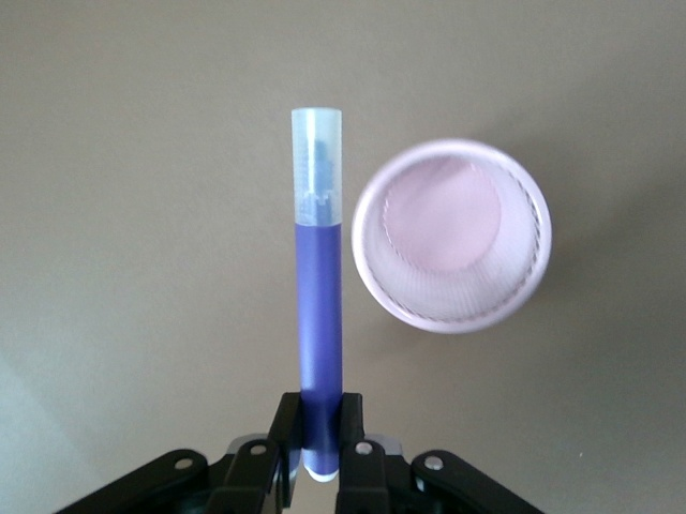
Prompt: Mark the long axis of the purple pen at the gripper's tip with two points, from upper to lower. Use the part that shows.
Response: (316, 108) and (322, 481)

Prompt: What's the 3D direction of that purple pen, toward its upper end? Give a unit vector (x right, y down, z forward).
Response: (0.00, -0.98, -0.17)

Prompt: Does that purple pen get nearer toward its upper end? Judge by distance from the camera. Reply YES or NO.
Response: YES

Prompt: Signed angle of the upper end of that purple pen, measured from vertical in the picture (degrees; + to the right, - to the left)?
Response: -1

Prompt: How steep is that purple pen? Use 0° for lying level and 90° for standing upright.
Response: 3°

